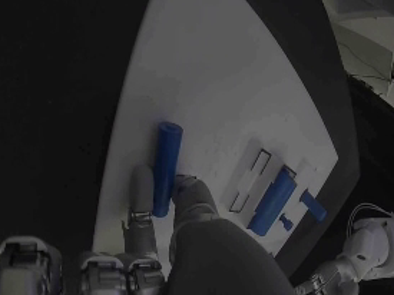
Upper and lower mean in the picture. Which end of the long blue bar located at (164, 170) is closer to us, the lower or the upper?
Upper

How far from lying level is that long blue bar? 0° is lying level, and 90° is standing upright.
1 deg

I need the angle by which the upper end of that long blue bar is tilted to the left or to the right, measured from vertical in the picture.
Right by 7 deg

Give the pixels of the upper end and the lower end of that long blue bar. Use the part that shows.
(170, 122) and (159, 217)

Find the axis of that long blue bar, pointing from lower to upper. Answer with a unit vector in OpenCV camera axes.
(0.22, -0.91, -0.34)

